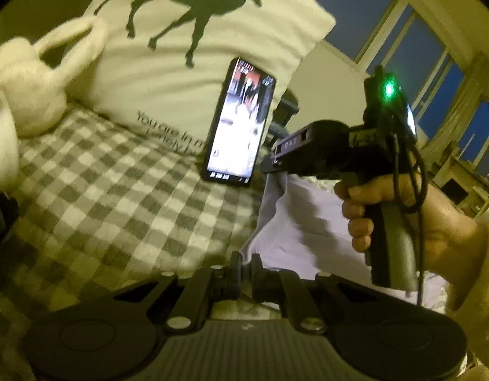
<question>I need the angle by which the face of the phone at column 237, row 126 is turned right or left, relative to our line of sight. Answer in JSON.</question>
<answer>{"direction": "right", "degrees": 37}</answer>
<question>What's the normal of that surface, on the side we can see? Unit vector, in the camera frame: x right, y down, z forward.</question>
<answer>x=0.62, y=0.24, z=-0.74</answer>
